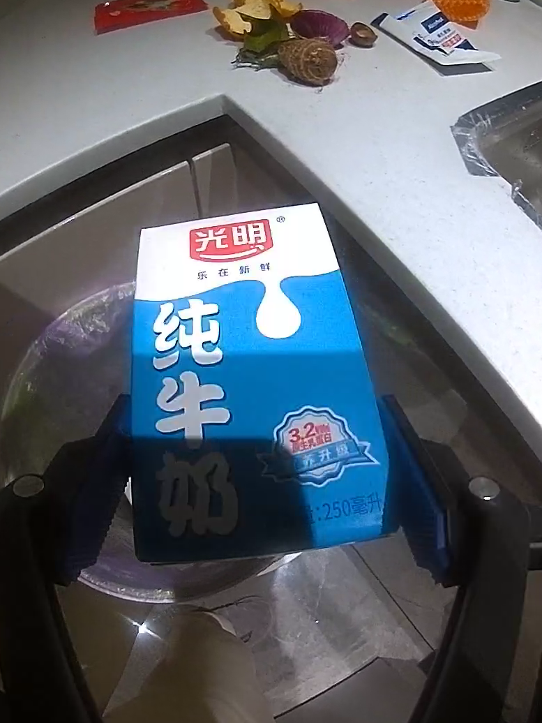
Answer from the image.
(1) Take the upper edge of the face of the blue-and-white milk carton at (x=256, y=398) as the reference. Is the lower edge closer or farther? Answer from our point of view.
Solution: Closer
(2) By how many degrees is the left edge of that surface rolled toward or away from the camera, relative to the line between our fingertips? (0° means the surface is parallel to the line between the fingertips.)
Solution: 4 degrees away
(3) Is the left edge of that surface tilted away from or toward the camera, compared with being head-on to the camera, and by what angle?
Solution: 4 degrees away
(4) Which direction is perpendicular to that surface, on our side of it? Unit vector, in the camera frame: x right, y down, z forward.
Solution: (-0.03, -0.45, -0.89)
